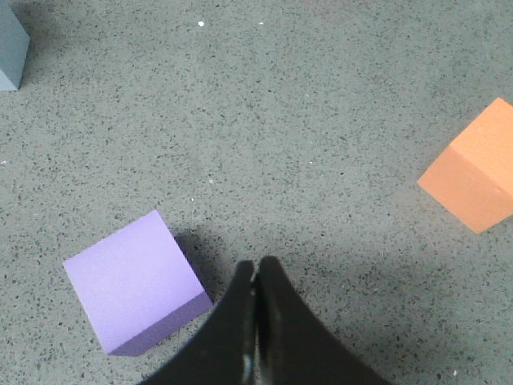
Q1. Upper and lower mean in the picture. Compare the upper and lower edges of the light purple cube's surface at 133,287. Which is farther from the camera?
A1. upper

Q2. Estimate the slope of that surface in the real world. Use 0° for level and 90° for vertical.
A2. 1 deg

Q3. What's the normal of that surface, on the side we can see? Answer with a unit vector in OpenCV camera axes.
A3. [0.03, -0.37, -0.93]

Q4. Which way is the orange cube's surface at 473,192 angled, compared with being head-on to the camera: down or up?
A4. down

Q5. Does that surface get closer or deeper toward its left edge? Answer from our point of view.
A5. deeper

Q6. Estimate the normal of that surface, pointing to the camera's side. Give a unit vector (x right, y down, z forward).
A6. [-0.75, 0.61, -0.27]

